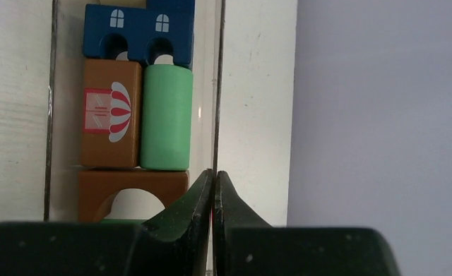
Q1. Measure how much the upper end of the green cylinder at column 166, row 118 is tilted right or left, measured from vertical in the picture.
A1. 4 degrees right.

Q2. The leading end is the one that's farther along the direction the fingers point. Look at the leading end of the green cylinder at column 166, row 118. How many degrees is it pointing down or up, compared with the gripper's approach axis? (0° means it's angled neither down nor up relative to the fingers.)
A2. 38 degrees up.

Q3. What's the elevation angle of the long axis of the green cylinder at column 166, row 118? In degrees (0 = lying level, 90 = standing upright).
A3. 1 degree.

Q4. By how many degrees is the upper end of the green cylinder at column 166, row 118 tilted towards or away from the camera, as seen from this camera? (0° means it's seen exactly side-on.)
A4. 7 degrees away.

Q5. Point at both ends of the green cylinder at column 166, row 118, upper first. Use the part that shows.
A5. column 169, row 65 and column 162, row 170

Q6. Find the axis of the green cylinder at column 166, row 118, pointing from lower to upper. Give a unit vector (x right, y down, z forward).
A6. (0.06, -1.00, 0.06)

